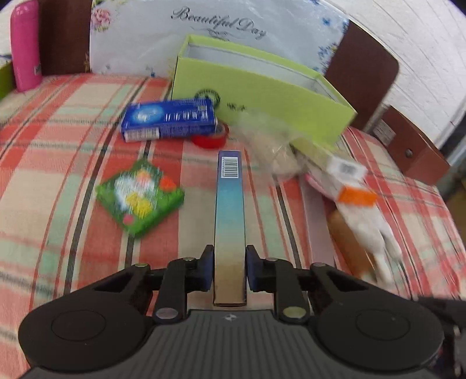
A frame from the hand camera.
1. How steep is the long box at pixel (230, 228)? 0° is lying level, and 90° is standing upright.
1°
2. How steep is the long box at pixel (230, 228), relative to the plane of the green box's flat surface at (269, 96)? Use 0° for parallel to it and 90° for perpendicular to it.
85°
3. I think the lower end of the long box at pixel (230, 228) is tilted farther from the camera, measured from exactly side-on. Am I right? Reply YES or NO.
NO
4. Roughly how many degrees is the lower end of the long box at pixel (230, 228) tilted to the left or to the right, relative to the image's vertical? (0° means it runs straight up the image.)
0°
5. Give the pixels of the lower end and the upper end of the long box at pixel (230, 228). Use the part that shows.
(229, 306) and (230, 150)
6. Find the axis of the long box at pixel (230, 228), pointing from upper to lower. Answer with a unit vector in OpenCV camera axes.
x=0.01, y=0.77, z=-0.64
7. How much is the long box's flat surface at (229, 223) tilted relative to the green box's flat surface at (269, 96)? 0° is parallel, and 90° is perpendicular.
86°
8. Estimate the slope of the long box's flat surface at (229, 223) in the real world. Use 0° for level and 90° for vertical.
15°
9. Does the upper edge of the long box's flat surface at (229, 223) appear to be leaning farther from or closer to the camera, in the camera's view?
farther
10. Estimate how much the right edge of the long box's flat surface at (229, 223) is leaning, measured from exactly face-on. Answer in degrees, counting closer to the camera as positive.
-2
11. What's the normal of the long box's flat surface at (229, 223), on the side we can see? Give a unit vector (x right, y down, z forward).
x=0.05, y=-0.65, z=-0.76
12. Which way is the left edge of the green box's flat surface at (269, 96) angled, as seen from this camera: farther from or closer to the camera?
closer
